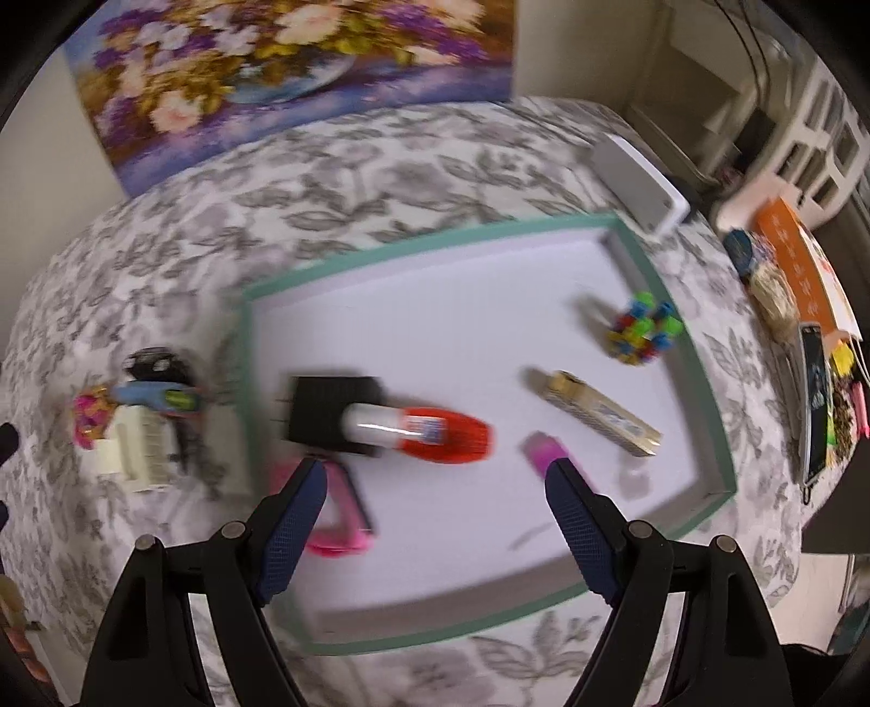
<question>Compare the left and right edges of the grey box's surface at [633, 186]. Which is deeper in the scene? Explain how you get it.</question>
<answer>Normal (right, down, forward): [-0.93, 0.27, -0.24]
Result: Left</answer>
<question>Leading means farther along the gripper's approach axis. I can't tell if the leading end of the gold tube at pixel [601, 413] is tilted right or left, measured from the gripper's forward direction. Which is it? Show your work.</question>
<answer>Ends: left [543, 377]; right [657, 451]
Axis, right to left (right, down, forward): [-0.83, -0.50, 0.25]
Fingers: [-0.01, -0.20, 0.98]
Result: Left</answer>
